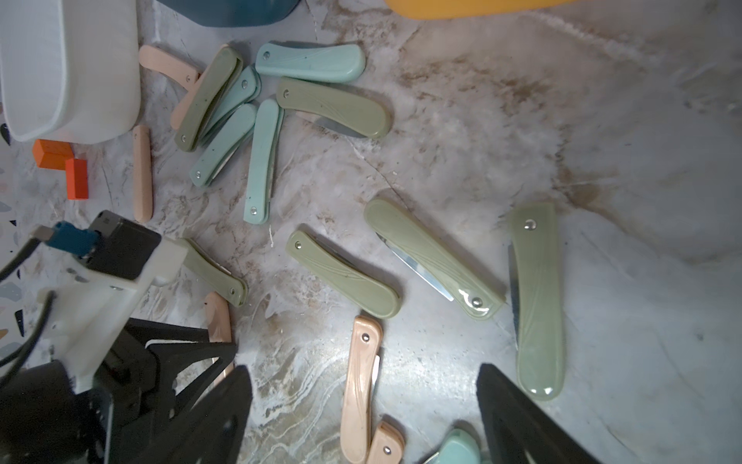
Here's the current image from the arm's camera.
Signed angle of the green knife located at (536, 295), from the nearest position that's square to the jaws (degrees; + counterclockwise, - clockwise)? 4
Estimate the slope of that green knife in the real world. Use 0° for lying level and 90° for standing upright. 1 deg
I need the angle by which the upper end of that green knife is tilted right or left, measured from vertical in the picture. 3 deg left
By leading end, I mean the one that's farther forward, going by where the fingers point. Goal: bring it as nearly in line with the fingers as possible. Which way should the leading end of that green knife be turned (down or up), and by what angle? turn it 63 deg down
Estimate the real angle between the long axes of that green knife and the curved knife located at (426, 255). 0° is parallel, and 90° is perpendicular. 47 deg
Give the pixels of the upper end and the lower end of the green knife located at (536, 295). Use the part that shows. (531, 203) and (543, 401)
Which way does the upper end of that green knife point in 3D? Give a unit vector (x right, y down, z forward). [-0.06, -1.00, 0.00]
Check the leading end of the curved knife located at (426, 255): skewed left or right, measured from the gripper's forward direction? left
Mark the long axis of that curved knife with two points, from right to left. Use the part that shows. (493, 315) and (368, 202)
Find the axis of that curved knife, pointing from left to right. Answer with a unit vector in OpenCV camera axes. [0.72, 0.64, -0.27]
